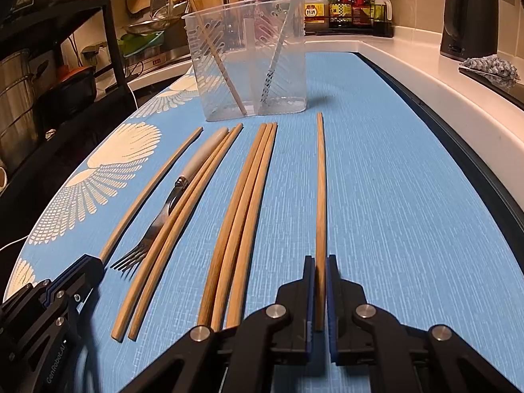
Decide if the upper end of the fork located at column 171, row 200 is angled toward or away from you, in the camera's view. Away from me.
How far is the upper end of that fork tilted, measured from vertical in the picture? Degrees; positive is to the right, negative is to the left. 33
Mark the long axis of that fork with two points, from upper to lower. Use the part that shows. column 225, row 126 and column 127, row 279
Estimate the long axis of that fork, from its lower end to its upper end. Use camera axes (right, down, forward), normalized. [0.29, -0.71, 0.65]
